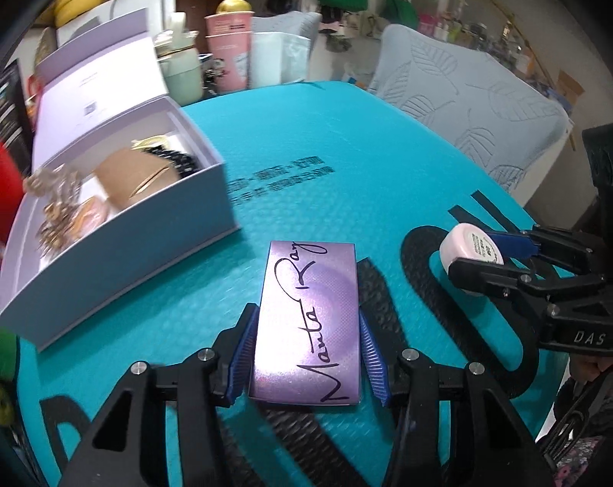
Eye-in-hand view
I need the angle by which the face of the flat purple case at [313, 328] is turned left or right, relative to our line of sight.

4° right

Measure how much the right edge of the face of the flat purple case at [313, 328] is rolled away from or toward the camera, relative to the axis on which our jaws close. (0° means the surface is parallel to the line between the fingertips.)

1° away from the camera

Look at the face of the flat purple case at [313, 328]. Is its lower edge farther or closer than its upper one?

closer

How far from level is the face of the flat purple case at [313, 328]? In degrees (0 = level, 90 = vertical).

2°

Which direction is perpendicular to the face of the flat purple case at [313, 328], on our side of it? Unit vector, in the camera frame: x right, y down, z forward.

x=0.04, y=-0.57, z=-0.82

